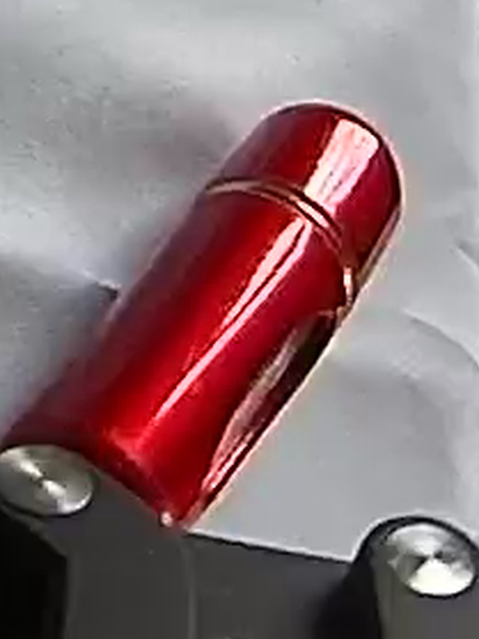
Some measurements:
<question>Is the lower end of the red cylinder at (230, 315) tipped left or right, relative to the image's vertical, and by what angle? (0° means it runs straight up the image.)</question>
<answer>left by 34°</answer>
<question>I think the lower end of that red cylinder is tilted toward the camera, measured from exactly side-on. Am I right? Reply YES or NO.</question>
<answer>YES</answer>
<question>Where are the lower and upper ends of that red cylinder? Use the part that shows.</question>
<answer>(90, 506) and (356, 115)</answer>
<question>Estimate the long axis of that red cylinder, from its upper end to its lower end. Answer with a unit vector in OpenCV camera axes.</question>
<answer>[-0.45, 0.65, -0.61]</answer>
